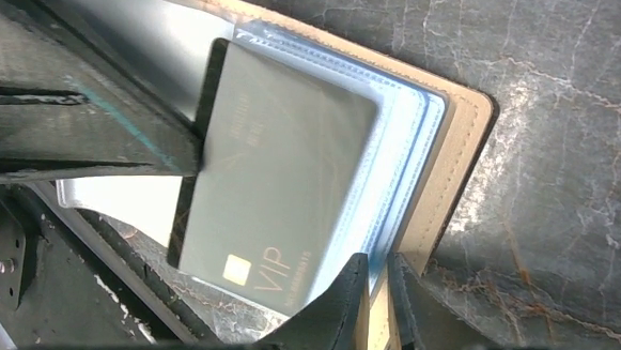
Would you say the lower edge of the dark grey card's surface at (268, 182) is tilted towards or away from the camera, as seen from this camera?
away
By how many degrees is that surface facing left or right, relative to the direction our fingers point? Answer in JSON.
{"direction": "left", "degrees": 10}
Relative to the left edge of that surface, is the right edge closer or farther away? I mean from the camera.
closer
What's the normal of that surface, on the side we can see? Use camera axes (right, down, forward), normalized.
x=-0.29, y=0.19, z=-0.94
